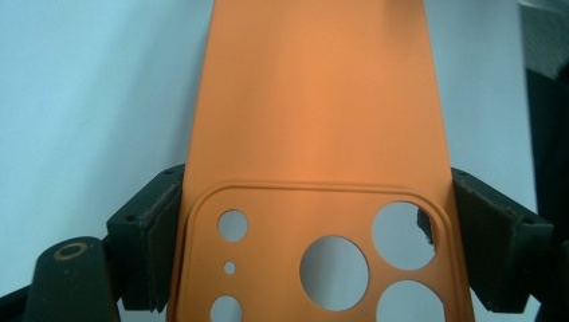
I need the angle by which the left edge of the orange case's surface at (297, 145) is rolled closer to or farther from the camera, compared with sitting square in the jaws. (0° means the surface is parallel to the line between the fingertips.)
0 deg
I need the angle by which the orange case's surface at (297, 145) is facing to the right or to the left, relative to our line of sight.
3 deg right
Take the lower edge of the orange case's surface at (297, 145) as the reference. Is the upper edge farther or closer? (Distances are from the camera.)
Farther
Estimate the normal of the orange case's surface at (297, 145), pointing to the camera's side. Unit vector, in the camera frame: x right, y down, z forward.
x=0.00, y=-0.33, z=-0.94
